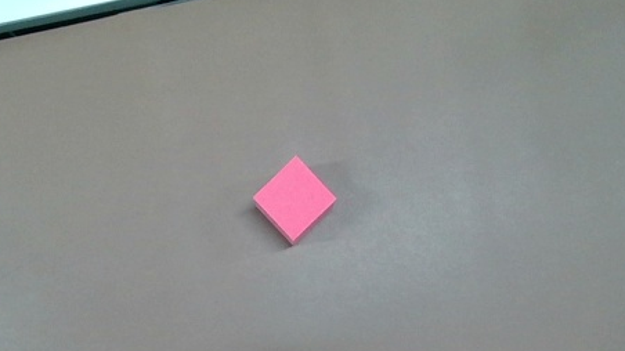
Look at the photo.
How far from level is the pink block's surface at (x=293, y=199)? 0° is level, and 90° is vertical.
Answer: 1°
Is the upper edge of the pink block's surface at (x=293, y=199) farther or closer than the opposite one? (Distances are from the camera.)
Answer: farther
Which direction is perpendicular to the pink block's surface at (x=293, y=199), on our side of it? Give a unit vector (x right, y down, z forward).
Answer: x=0.03, y=-0.21, z=-0.98
